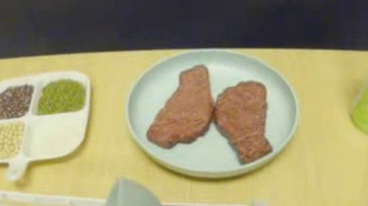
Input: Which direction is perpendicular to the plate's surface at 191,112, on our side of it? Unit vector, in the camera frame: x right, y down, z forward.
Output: x=-0.08, y=-0.71, z=-0.70
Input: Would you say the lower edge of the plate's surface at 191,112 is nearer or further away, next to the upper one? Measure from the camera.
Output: Nearer
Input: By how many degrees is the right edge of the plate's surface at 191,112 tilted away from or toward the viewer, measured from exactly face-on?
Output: Toward the viewer by 5°
